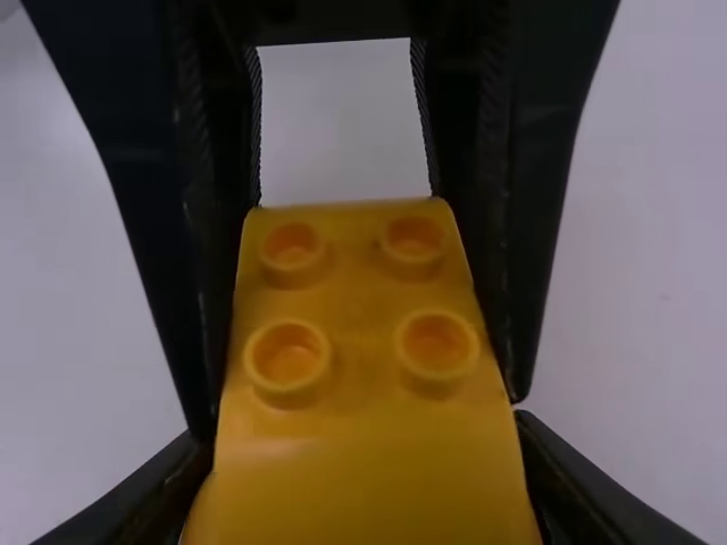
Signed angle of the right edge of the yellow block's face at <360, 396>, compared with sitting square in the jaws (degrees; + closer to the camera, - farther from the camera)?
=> -2
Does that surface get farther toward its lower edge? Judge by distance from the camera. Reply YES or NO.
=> NO
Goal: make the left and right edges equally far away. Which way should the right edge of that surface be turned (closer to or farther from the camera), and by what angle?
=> 0 degrees
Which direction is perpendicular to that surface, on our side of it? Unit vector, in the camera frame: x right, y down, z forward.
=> [0.01, -0.51, -0.86]
